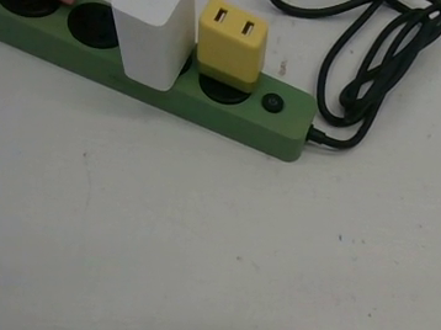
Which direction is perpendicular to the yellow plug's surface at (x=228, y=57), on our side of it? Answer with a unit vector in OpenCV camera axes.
x=-0.34, y=0.75, z=-0.56
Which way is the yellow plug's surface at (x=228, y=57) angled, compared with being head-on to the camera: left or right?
left
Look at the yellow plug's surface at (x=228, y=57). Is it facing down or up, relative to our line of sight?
down
